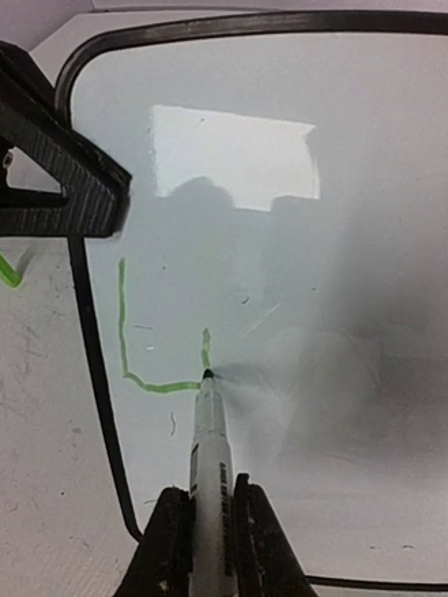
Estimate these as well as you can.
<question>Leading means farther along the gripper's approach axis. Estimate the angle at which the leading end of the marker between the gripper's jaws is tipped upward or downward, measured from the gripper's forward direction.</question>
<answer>down by 15 degrees</answer>
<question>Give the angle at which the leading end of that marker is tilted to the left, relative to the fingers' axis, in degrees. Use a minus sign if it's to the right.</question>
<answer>0</answer>
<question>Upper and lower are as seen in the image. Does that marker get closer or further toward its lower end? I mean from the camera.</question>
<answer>closer</answer>
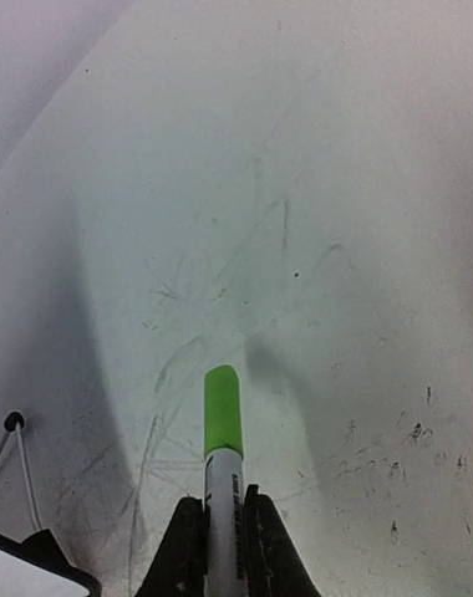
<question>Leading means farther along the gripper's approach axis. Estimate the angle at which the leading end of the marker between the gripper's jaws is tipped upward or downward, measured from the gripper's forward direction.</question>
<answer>down by 4 degrees</answer>
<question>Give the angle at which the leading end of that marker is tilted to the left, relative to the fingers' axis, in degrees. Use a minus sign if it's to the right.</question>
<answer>0</answer>
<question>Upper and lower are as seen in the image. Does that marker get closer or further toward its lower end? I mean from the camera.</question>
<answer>closer</answer>
